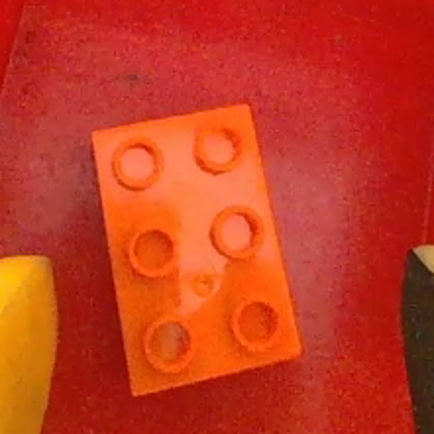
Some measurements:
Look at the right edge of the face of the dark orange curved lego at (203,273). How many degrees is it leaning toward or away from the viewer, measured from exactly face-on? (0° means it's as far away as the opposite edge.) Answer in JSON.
{"direction": "away", "degrees": 5}

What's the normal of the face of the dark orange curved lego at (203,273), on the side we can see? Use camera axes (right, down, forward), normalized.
x=0.11, y=-0.05, z=-0.99

